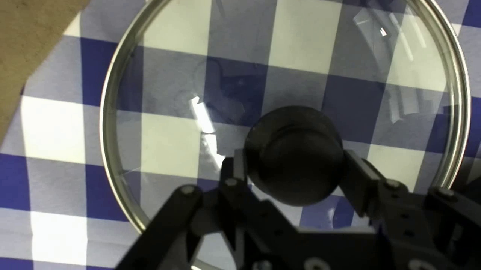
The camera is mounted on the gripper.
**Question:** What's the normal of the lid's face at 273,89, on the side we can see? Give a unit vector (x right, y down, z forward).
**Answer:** (0.01, 0.26, -0.96)

